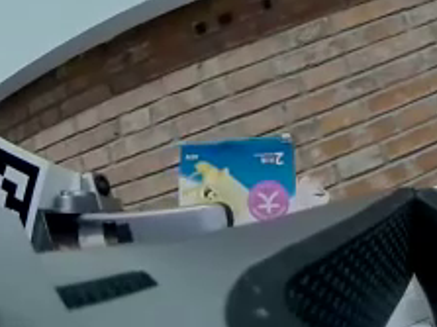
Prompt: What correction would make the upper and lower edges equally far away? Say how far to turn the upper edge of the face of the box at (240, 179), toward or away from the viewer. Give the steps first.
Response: Normal (right, down, forward): (-0.32, -0.11, -0.94)
Result: Turn it 3 degrees toward the viewer

